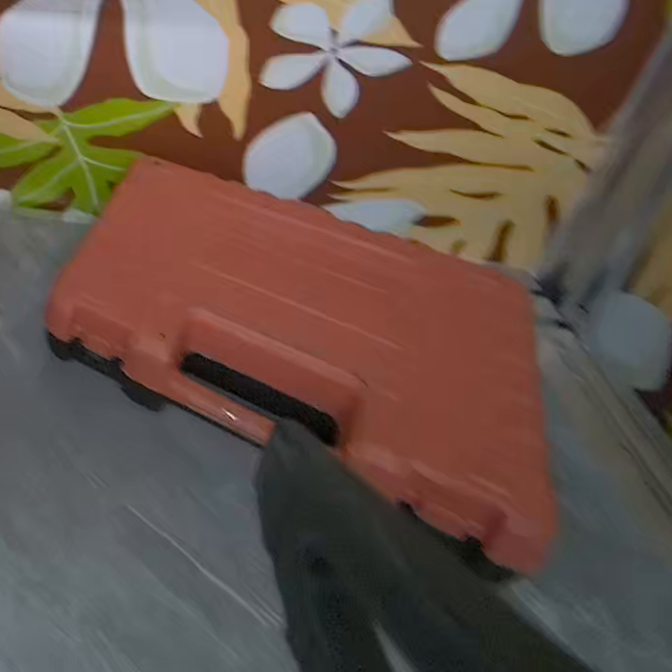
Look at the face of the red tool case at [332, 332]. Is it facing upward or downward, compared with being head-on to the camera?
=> Up
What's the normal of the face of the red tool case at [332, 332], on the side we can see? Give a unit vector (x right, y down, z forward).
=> (0.31, -0.67, -0.68)
